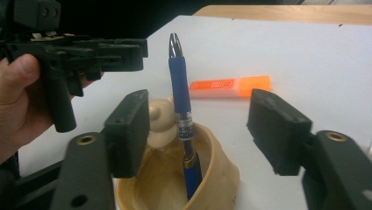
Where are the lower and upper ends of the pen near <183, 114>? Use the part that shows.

<195, 198> and <172, 33>

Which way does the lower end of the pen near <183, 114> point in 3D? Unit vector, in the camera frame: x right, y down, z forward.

x=0.14, y=0.97, z=0.20

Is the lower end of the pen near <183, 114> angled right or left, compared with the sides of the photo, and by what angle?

8 deg right.

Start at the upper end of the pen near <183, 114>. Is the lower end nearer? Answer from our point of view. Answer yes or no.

No.

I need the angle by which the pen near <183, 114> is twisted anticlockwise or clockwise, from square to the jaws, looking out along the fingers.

8 deg anticlockwise.

